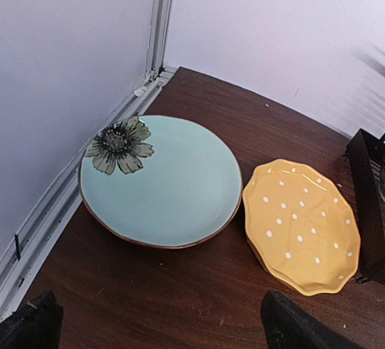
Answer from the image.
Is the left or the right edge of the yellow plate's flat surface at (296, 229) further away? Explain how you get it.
Normal (right, down, forward): x=0.23, y=-0.60, z=-0.77
Result: Right.
